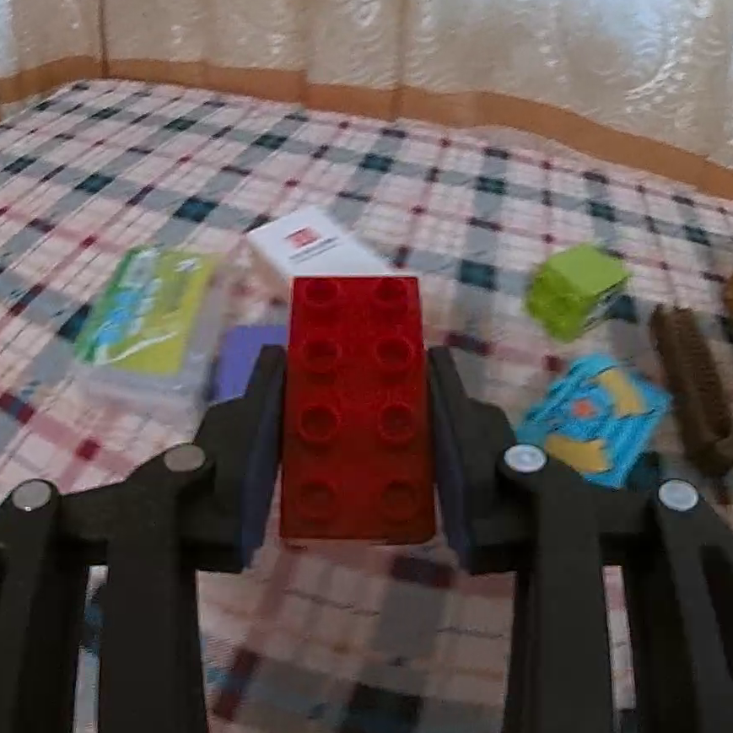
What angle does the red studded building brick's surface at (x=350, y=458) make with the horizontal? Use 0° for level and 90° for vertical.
20°.

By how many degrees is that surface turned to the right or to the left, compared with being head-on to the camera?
Right by 2°.

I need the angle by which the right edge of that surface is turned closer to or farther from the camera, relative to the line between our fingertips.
Farther by 1°.

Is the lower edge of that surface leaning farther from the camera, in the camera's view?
No.

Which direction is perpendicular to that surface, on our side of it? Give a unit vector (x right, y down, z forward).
x=0.06, y=-0.36, z=-0.93

